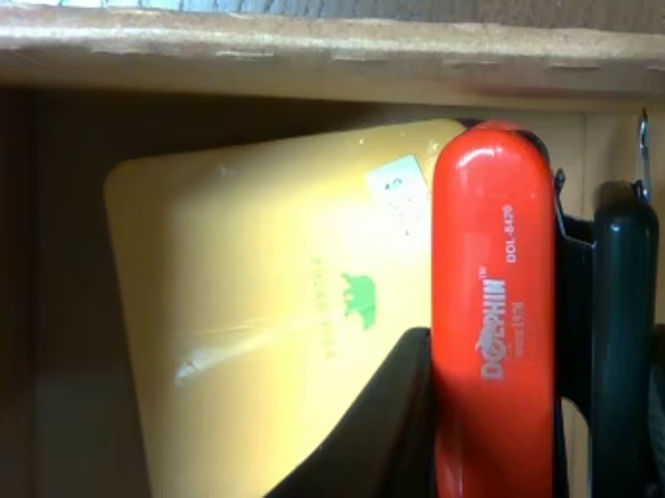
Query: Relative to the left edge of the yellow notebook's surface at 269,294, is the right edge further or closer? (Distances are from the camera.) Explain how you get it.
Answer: Normal (right, down, forward): x=-0.16, y=0.18, z=-0.97
Result: Closer.
